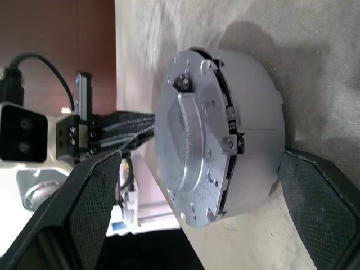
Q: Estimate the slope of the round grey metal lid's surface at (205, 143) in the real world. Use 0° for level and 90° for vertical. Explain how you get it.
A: Normal (right, down, forward): x=-0.91, y=0.03, z=-0.40
Up: x=-0.91, y=0.07, z=-0.40
Result: 2°
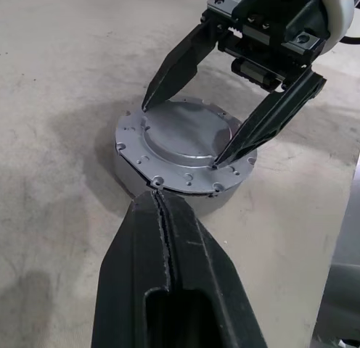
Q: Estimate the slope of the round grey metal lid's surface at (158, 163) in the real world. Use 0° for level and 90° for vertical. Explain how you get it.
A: Normal (right, down, forward): x=0.18, y=-0.53, z=-0.83
Up: x=0.24, y=-0.62, z=-0.75
Result: 7°
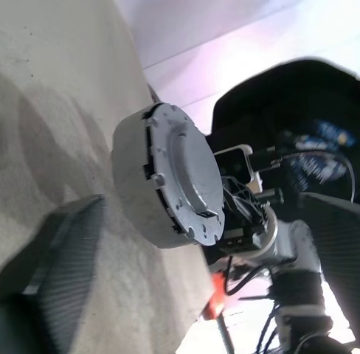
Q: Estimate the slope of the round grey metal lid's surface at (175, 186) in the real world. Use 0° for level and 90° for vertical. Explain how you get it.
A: Normal (right, down, forward): x=0.84, y=-0.34, z=-0.43
Up: x=0.93, y=-0.35, z=-0.12
Result: 18°
